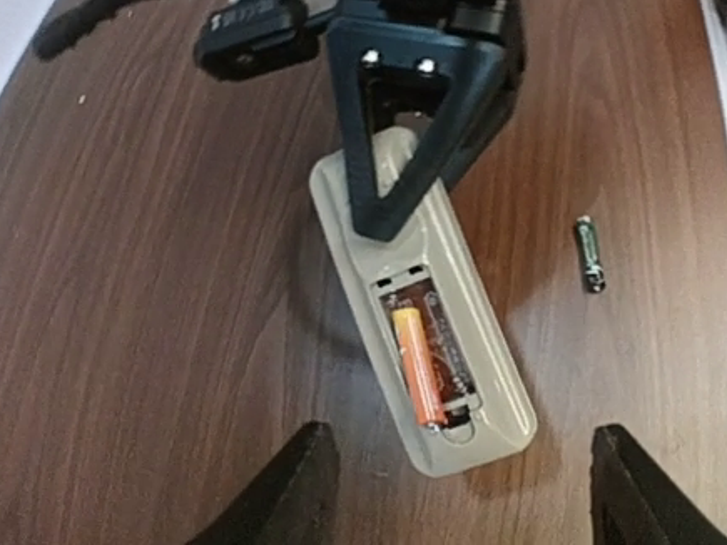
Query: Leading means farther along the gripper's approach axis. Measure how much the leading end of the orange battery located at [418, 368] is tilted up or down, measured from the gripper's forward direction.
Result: up by 42 degrees
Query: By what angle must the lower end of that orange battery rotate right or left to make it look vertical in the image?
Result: turn it left by 13 degrees
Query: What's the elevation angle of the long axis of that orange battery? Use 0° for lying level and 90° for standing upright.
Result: 8 degrees
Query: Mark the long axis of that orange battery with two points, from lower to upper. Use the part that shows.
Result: [433, 428] and [404, 308]
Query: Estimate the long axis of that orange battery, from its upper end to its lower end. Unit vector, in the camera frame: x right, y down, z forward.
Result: x=0.19, y=0.95, z=-0.25
